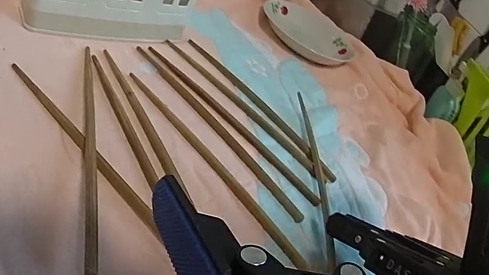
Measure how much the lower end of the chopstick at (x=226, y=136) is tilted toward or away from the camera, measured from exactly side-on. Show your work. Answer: Ends: lower (x=301, y=221); upper (x=144, y=53)
Axis, upper to lower (right, down, forward): [0.69, 0.69, -0.22]
Result: toward by 16 degrees
